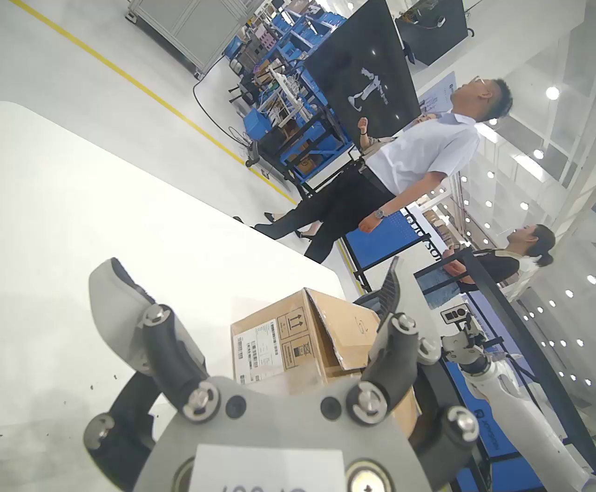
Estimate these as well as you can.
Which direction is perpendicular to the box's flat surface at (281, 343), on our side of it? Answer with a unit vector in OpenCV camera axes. (-0.56, -0.40, -0.72)
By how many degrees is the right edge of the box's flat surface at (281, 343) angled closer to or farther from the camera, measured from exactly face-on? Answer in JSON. {"direction": "closer", "degrees": 38}
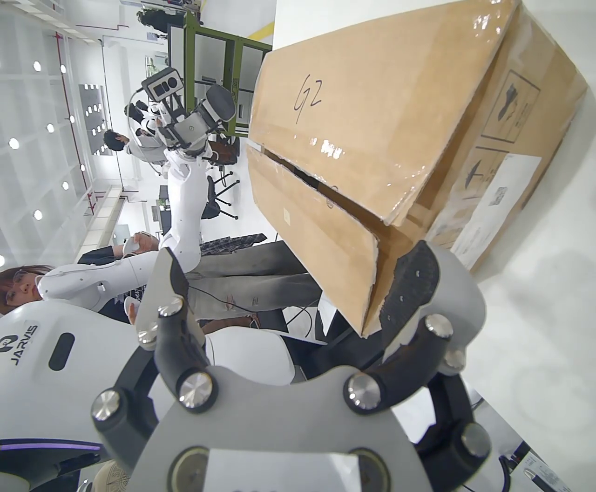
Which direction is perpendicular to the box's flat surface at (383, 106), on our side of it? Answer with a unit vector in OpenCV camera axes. (-0.84, 0.01, -0.54)
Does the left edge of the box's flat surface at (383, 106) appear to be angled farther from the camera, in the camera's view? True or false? True
